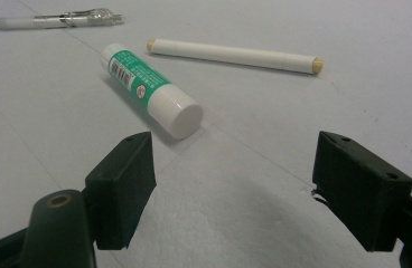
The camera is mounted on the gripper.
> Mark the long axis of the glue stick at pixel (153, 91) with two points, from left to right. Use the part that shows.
(105, 48) and (195, 130)
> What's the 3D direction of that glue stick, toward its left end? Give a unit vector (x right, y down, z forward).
[-0.66, -0.59, 0.47]
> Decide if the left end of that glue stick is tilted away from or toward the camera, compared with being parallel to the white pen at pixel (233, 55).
away
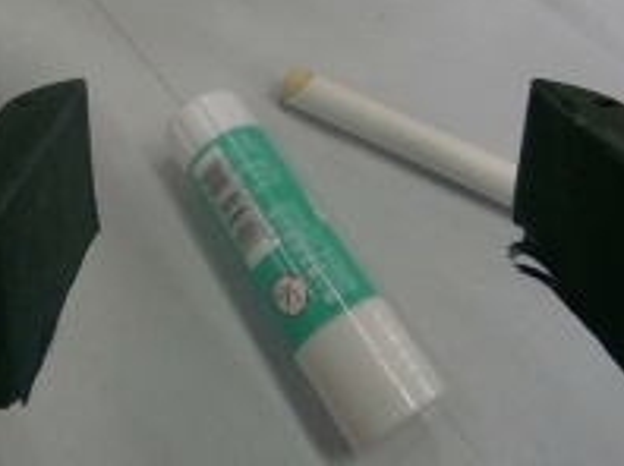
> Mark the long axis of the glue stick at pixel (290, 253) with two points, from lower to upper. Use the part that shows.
(402, 425) and (191, 101)
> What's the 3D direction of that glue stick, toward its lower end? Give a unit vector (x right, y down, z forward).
[0.54, 0.79, -0.29]
